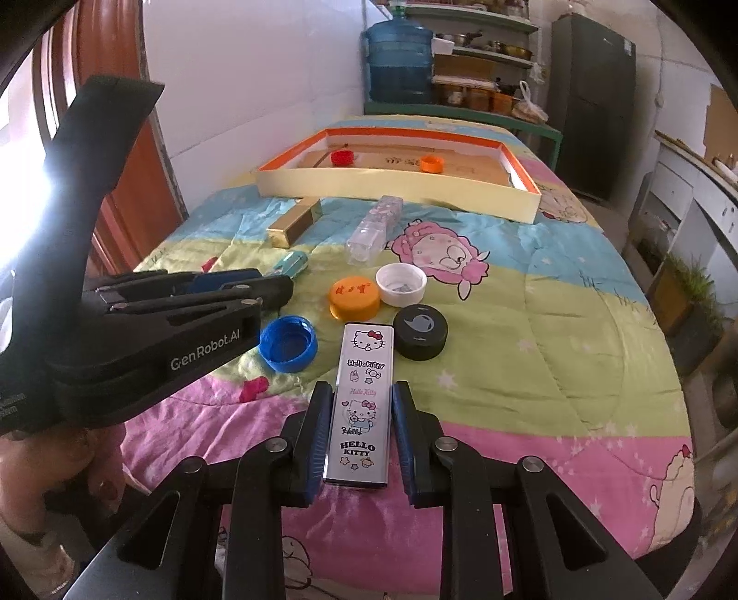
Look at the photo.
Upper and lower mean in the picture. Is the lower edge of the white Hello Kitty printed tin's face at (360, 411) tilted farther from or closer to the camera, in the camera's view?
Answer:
closer
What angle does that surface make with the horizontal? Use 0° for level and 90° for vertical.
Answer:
4°
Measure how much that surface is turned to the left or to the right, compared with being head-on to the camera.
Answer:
0°
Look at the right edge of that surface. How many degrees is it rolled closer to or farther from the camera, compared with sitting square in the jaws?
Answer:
farther by 1°
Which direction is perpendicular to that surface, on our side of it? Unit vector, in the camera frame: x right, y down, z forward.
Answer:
x=0.03, y=-0.68, z=-0.73
